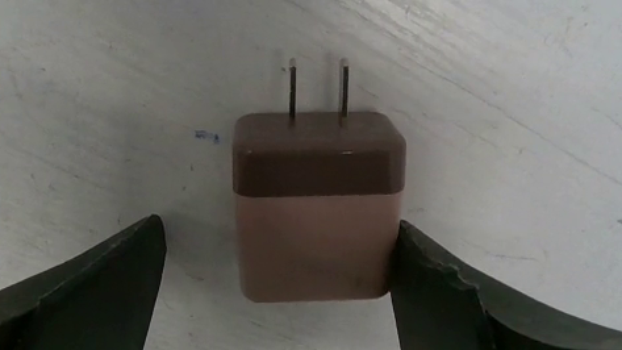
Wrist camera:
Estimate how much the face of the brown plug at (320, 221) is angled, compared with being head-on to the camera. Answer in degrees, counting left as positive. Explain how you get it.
Normal (right, down, forward): x=0.08, y=0.38, z=-0.92
Result: -6
